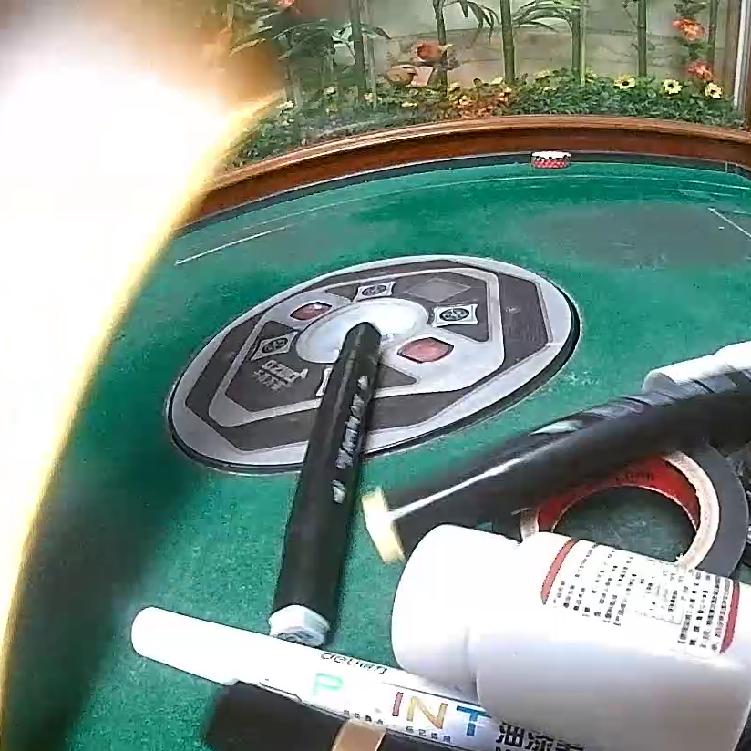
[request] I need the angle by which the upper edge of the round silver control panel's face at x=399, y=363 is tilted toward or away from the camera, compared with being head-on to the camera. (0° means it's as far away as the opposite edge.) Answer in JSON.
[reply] {"direction": "away", "degrees": 60}
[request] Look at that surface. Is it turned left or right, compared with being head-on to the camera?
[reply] Left.
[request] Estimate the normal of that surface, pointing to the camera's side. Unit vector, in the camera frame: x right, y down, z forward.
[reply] [-0.21, -0.84, -0.50]
